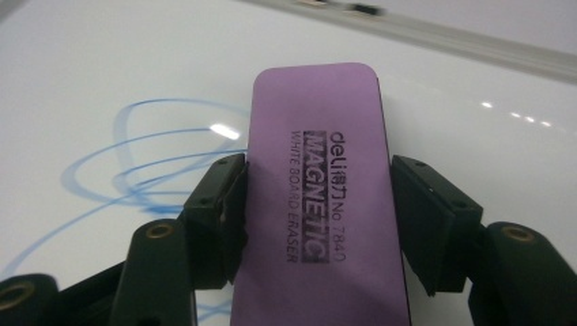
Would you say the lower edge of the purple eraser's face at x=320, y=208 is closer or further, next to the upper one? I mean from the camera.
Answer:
Closer.
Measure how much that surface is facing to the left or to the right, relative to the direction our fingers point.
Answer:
To the left by 8 deg.
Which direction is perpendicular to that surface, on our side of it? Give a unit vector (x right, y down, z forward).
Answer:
x=-0.10, y=-0.39, z=-0.92
